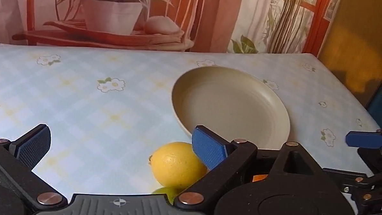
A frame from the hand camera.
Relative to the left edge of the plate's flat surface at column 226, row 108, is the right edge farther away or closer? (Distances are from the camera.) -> farther away
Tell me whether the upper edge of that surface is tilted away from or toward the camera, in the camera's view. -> away
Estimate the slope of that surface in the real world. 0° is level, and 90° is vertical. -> 3 deg
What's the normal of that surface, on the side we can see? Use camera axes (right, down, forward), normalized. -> [0.23, -0.67, -0.71]
